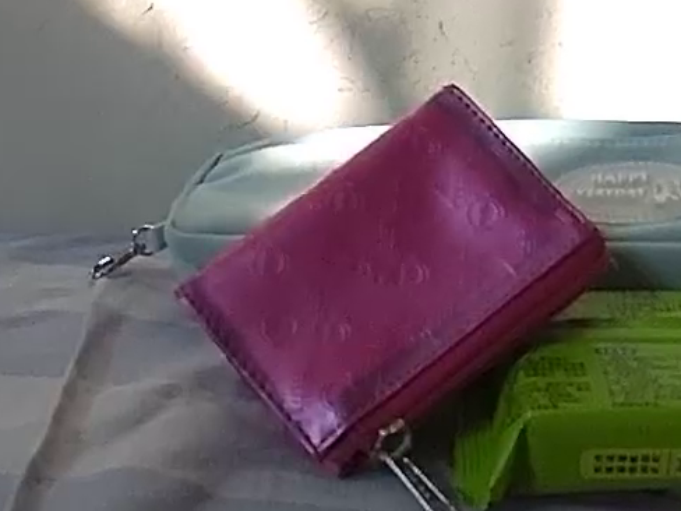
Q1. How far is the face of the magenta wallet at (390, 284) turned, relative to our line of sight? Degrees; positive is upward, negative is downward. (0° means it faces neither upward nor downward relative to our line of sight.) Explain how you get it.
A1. Normal (right, down, forward): x=-0.10, y=-0.37, z=-0.92
Result: 20

